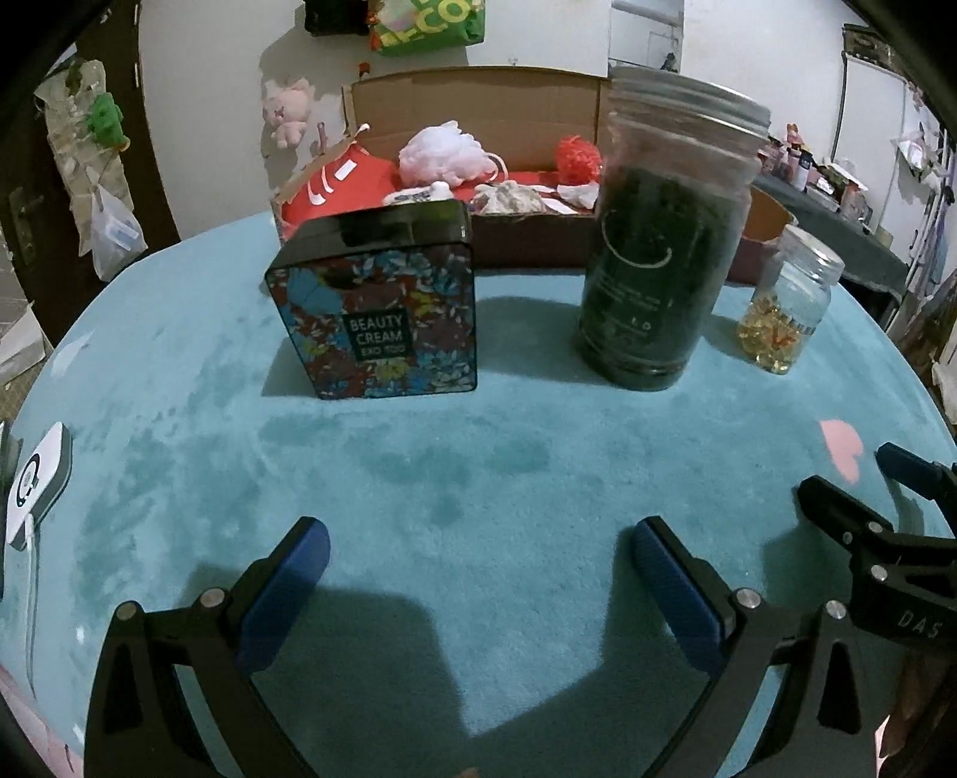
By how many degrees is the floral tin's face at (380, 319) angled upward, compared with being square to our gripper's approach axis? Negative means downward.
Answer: -37
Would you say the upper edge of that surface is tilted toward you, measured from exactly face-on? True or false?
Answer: True
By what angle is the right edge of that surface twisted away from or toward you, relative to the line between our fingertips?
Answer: 4° away from me
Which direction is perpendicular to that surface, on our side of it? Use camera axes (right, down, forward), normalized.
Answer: x=0.07, y=0.74, z=-0.67
